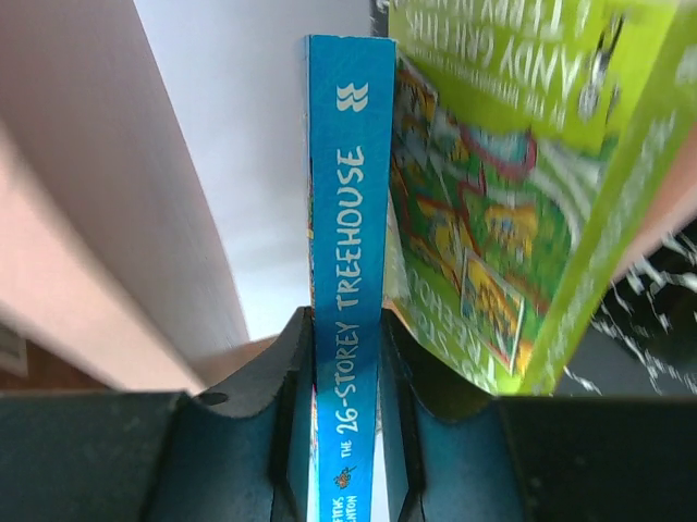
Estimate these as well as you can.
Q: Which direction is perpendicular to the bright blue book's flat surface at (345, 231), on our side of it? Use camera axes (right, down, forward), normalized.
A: x=0.23, y=0.41, z=-0.88
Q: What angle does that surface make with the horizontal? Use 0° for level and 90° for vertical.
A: 83°
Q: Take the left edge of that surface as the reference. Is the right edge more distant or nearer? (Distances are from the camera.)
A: more distant
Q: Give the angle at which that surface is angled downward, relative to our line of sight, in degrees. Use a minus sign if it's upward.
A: 21
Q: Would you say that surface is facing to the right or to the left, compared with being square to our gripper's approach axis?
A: to the right
